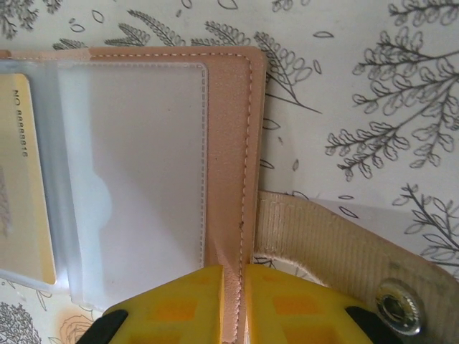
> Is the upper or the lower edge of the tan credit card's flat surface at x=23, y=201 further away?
Lower.
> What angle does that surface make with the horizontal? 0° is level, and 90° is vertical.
3 degrees.
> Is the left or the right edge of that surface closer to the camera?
Right.
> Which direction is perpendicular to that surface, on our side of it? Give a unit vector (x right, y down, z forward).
(-0.40, 0.19, -0.90)
